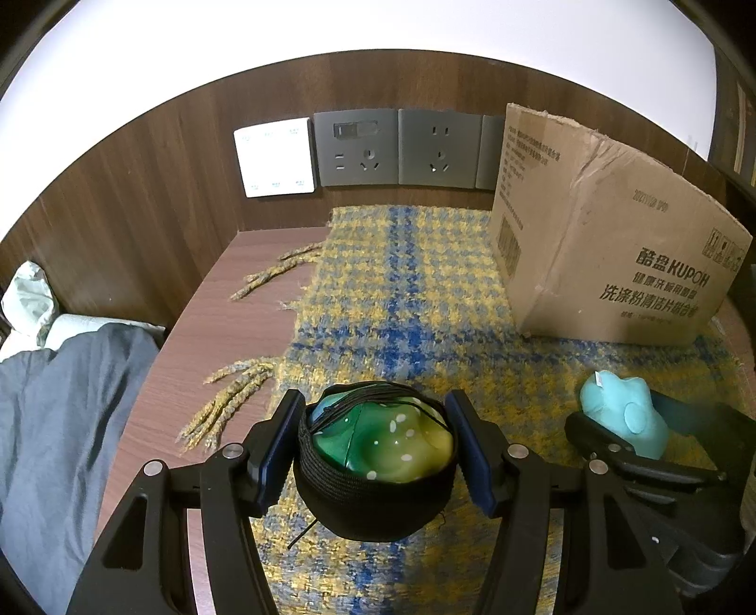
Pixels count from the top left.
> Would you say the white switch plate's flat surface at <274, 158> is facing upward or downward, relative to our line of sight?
Down
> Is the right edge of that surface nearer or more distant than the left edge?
Nearer
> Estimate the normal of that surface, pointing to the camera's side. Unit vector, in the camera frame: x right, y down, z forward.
[-0.08, 0.70, -0.71]
